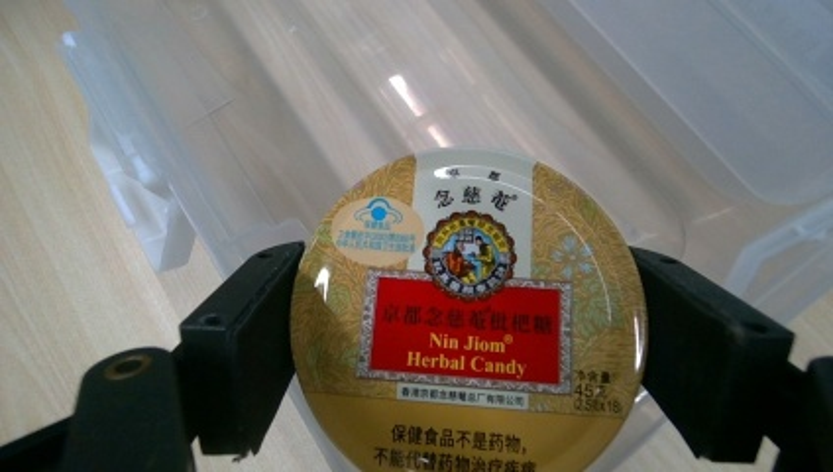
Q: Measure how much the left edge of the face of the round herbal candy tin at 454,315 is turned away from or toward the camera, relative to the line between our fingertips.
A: away by 4°
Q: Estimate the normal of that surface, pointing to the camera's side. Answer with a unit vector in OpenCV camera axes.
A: x=-0.06, y=-0.18, z=-0.98
